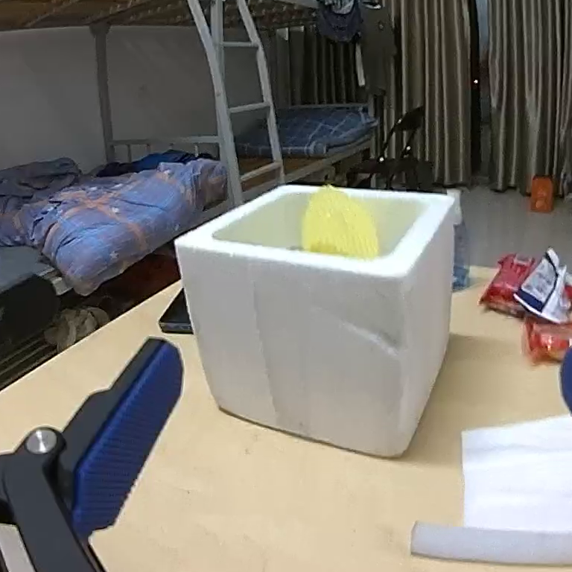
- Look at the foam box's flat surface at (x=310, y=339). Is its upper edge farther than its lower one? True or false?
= False.
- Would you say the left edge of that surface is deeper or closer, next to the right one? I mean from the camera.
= Deeper.
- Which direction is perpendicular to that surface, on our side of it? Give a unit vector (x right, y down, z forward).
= x=-0.48, y=0.43, z=-0.76
